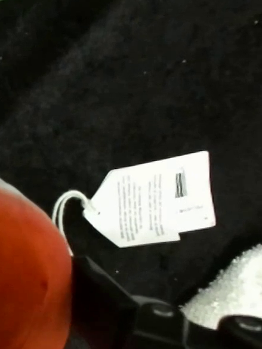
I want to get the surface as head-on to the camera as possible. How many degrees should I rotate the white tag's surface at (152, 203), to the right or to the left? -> Turn it left by 27°
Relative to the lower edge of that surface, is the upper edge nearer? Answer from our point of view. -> Yes
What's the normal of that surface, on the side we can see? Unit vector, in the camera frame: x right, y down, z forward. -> [0.42, 0.11, -0.90]
